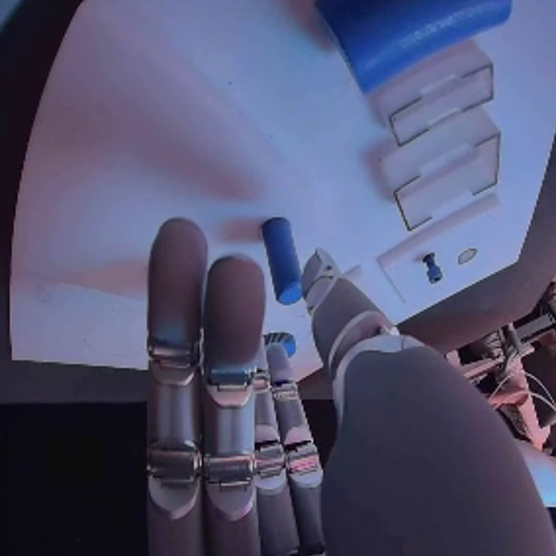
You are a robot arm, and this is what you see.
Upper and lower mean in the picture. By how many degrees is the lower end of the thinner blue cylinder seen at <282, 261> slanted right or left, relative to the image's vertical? 11° right
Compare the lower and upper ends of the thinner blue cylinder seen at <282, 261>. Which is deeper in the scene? upper
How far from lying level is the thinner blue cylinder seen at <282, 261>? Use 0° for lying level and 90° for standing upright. 83°
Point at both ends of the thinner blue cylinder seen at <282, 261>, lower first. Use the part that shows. <291, 303> and <274, 217>
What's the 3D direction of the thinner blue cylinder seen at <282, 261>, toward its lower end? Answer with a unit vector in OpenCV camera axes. (0.17, 0.76, -0.63)
